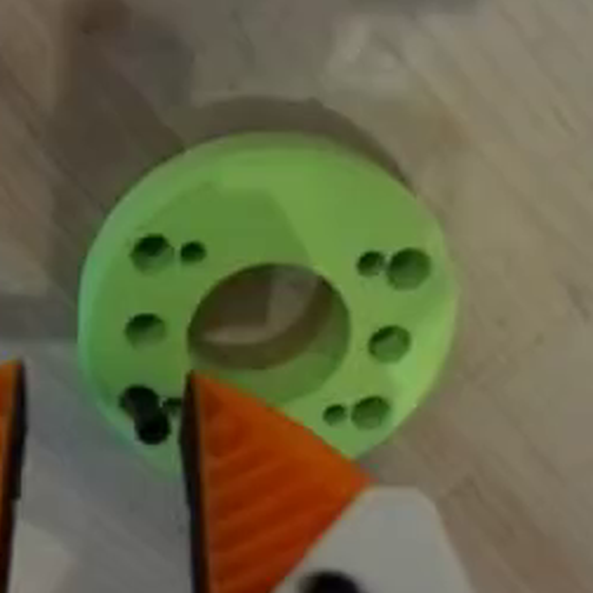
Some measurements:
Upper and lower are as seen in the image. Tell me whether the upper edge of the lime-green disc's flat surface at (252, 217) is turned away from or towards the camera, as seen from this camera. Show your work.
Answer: Normal (right, down, forward): (0.22, 0.39, -0.90)
Result: towards
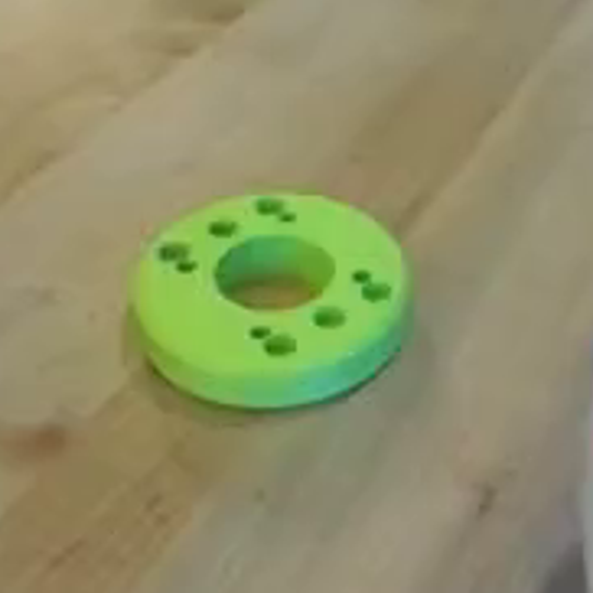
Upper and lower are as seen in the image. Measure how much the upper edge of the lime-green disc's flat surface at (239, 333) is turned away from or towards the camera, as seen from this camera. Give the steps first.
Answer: Normal (right, down, forward): (-0.03, -0.72, -0.69)
Result: 45° away
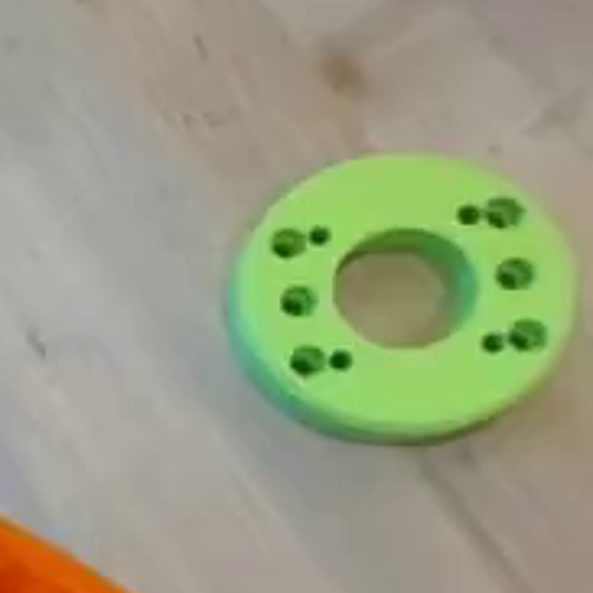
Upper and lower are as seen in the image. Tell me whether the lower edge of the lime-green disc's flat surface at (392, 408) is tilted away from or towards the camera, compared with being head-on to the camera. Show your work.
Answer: Normal (right, down, forward): (0.22, -0.29, -0.93)
Result: towards
